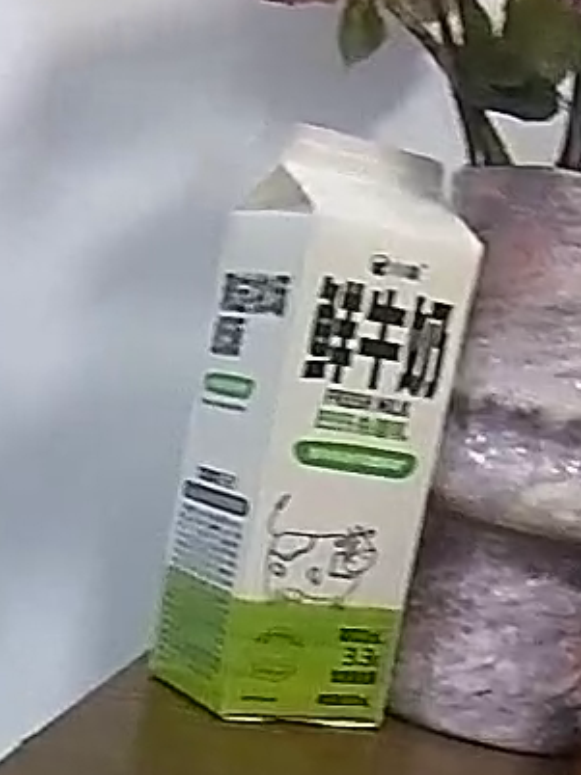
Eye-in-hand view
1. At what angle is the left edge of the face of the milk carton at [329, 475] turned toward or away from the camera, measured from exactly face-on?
28° toward
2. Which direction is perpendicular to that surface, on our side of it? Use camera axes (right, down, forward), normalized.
(0.45, 0.09, -0.89)
